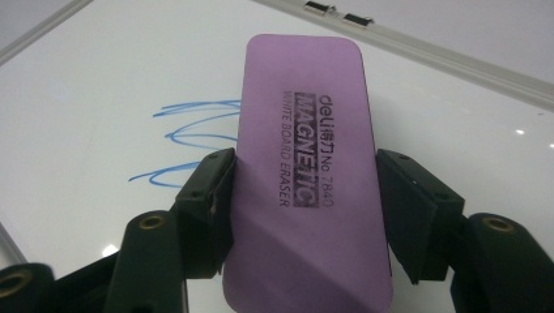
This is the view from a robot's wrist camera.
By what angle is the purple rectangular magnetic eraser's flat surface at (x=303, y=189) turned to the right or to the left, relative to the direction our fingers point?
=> 5° left
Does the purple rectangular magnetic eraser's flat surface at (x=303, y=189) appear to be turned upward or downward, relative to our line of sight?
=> up
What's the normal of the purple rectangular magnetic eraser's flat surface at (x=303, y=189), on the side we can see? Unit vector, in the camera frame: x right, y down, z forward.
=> (-0.06, -0.34, -0.94)
